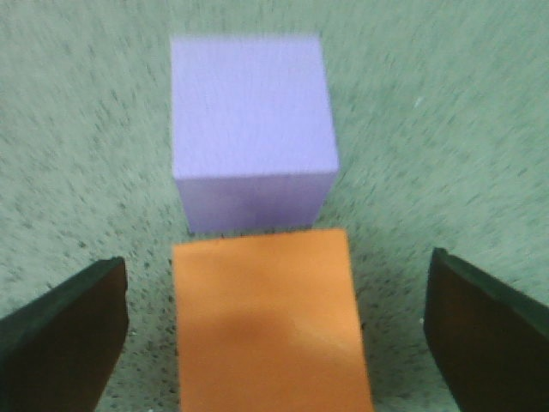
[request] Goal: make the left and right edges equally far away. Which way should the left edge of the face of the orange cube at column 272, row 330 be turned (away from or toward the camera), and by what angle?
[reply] turn it 3 deg away from the camera
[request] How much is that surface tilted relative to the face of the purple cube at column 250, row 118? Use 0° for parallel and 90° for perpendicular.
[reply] 3 deg
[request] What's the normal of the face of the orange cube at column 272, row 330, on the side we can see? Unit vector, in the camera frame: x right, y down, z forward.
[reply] (0.05, -0.38, -0.92)
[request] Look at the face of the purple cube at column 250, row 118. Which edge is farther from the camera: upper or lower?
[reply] upper
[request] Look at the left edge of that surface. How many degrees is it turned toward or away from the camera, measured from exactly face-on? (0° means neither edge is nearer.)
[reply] 0 deg
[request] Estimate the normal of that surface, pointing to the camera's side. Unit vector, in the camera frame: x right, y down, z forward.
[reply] (0.05, -0.34, -0.94)
